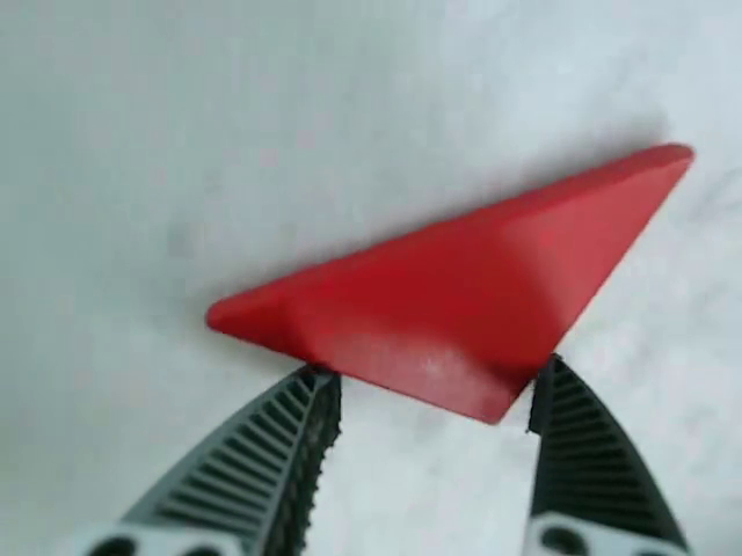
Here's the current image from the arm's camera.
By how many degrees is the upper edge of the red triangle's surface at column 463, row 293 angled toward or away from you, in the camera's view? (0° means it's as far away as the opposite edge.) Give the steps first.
Normal (right, down, forward): [0.03, 0.46, -0.89]
Result: 29° toward
